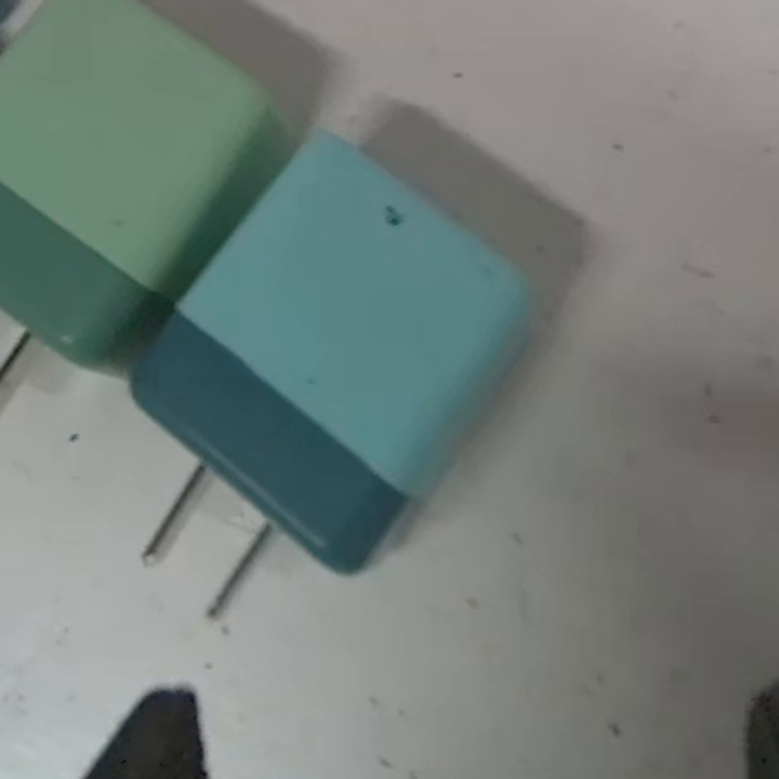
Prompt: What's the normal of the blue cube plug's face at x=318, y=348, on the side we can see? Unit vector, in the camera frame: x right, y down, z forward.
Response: [-0.12, -0.09, -0.99]

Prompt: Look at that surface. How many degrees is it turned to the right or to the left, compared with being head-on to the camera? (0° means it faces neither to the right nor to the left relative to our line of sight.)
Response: 10° left

